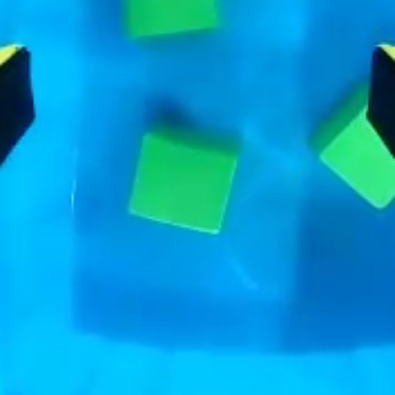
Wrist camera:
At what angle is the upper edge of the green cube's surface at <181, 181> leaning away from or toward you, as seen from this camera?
17 degrees toward
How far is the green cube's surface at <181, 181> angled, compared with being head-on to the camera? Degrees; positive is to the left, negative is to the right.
10
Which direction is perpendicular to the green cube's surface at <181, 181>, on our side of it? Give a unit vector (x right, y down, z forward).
(-0.13, 0.31, -0.94)
